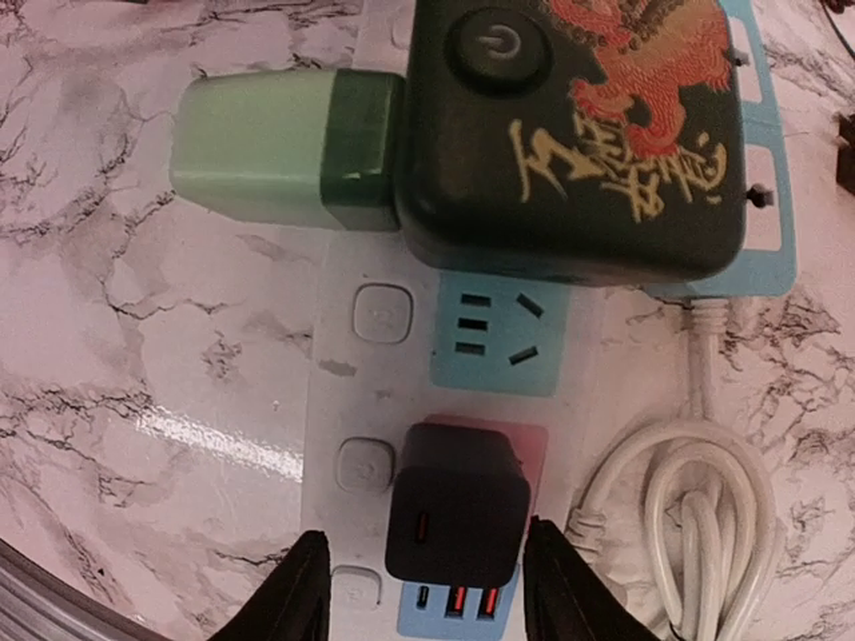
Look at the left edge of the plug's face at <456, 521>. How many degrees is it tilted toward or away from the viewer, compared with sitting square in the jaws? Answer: Away from the viewer by 2°
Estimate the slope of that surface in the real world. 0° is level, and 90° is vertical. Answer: 7°
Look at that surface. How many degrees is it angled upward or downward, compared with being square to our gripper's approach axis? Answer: Upward by 31°
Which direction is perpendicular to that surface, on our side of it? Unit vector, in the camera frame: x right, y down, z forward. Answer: [-0.01, -0.09, -1.00]
